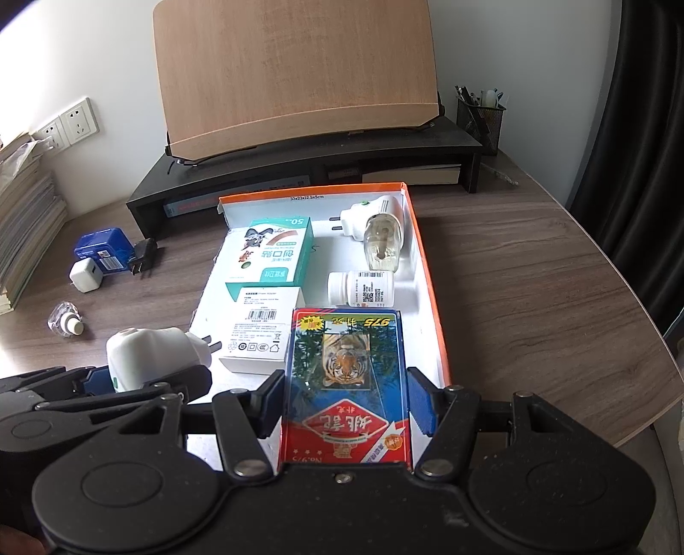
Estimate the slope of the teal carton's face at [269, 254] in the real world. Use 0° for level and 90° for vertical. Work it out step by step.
Normal (right, down, forward): x=-0.08, y=-0.69, z=-0.72
Up: x=-0.08, y=-0.70, z=-0.71
Result: 1°

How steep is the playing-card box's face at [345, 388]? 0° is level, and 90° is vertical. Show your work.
Normal (right, down, forward): x=0.00, y=-0.66, z=-0.76
Up: x=-0.08, y=-0.70, z=-0.71
Result: 6°

